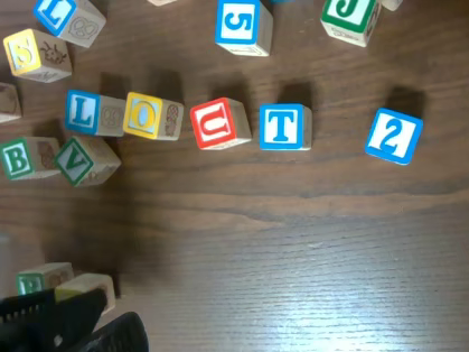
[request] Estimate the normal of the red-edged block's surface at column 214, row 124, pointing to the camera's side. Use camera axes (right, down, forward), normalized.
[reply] x=-0.41, y=0.06, z=-0.91
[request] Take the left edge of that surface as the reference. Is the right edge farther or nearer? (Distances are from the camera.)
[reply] Nearer.
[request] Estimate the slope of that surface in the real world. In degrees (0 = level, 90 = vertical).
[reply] 1 degree.
